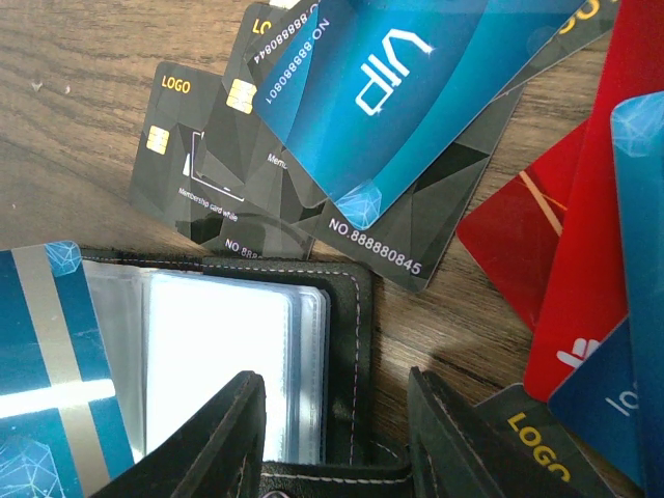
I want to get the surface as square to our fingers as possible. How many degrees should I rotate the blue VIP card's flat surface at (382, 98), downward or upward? turn it 24 degrees down
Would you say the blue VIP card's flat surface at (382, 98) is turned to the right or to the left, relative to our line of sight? left
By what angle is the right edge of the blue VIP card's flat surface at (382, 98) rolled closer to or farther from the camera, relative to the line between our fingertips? 29 degrees closer
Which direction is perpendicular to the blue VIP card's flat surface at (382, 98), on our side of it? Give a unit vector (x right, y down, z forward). (-0.50, 0.02, -0.87)
